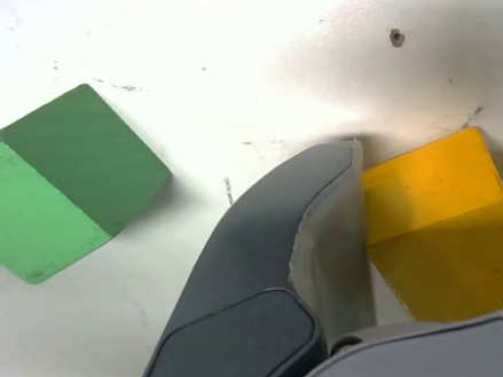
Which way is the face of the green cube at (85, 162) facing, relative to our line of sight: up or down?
Up.
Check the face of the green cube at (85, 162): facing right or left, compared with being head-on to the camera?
Right.
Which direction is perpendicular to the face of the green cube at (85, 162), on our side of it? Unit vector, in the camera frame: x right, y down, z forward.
x=0.73, y=-0.43, z=-0.53
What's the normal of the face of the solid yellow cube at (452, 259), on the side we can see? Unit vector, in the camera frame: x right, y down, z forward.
x=-0.27, y=0.40, z=-0.87
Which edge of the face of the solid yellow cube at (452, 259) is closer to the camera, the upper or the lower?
The upper edge.
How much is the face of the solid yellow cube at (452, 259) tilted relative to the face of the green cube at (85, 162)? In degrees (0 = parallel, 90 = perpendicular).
85 degrees.
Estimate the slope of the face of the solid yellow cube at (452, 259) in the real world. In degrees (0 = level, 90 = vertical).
8 degrees.
